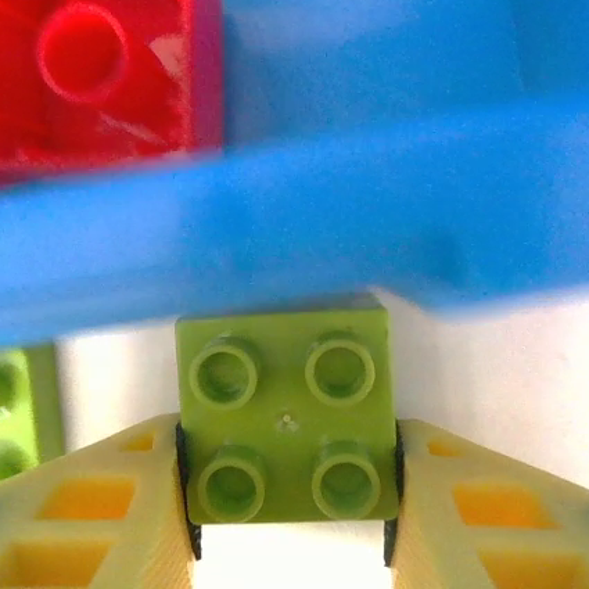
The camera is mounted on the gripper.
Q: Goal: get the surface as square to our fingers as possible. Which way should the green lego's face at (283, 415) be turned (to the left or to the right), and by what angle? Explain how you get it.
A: Normal (right, down, forward): (-0.02, 0.09, -1.00)
Fingers: (0.00, -0.51, 0.86)
Result: Turn it to the right by 2 deg.
